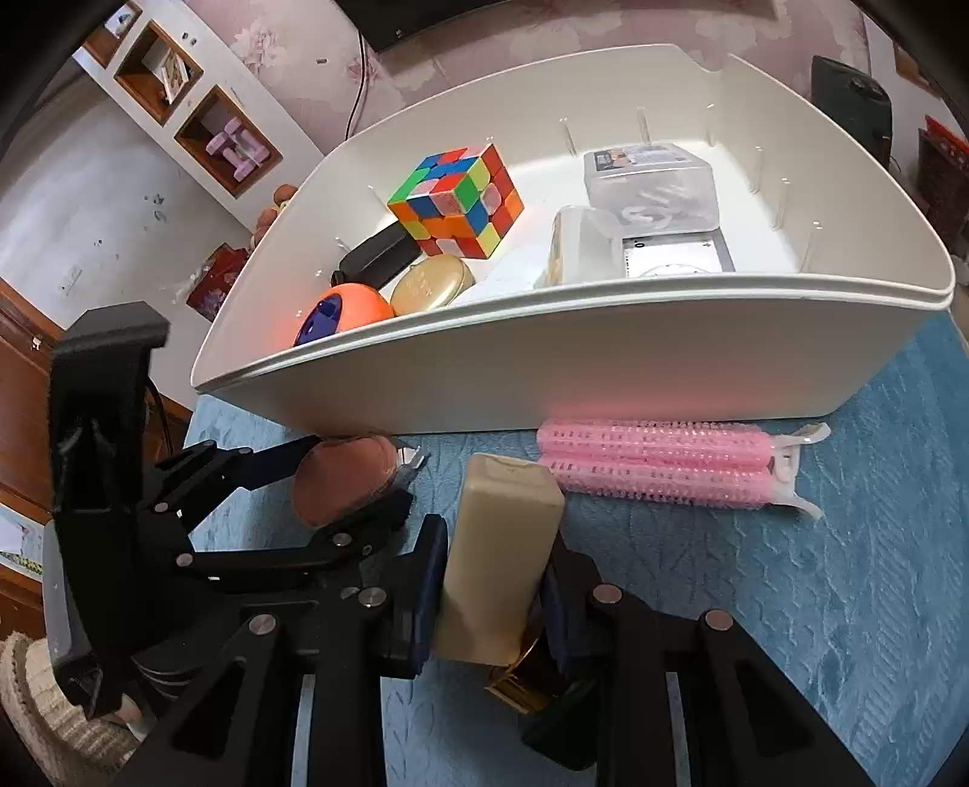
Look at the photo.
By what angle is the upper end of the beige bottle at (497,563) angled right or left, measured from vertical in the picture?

12° right

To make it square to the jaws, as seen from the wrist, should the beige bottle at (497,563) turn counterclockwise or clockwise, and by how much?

Turn it 10° counterclockwise

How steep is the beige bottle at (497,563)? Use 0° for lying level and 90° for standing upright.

22°

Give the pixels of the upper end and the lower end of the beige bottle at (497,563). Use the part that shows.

(518,458) and (475,667)

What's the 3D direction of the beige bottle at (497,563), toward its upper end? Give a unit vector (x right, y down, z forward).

[0.17, -0.99, -0.01]

